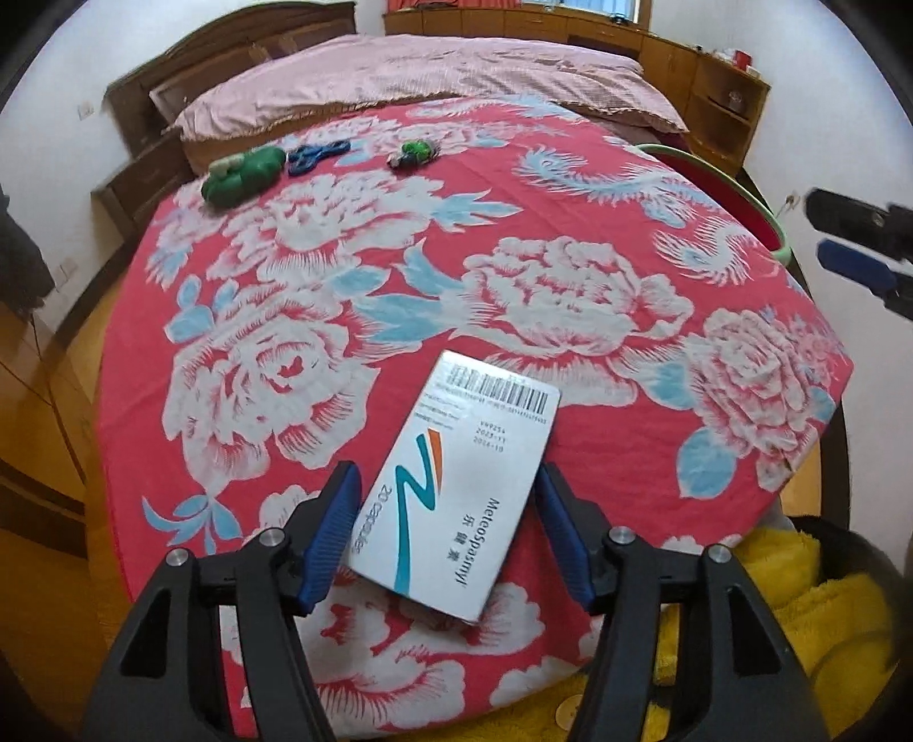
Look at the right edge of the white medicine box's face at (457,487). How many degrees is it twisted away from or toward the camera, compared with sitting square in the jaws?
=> Toward the camera by 4 degrees.
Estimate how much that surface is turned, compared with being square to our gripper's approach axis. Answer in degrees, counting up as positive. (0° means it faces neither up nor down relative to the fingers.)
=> 45
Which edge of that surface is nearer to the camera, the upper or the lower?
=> The lower edge.
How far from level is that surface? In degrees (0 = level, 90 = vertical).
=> 1 degree.
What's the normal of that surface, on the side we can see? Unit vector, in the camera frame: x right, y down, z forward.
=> x=-0.04, y=-0.51, z=-0.86
